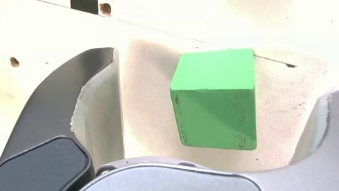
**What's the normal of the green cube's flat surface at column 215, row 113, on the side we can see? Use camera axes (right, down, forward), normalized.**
[-0.21, 0.57, -0.79]

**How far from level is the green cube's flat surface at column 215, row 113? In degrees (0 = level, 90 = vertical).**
2°.

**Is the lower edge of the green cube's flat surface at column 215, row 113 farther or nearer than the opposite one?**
Farther.

